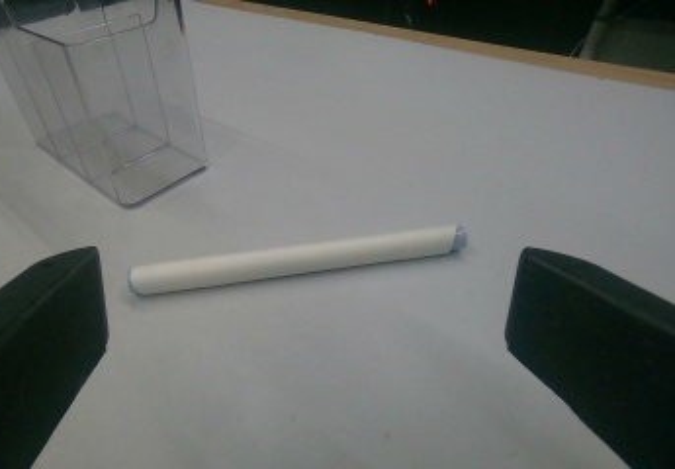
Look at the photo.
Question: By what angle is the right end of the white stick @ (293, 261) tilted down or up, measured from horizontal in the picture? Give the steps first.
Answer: Ends: right (467, 238); left (129, 282)
Result: 7° up

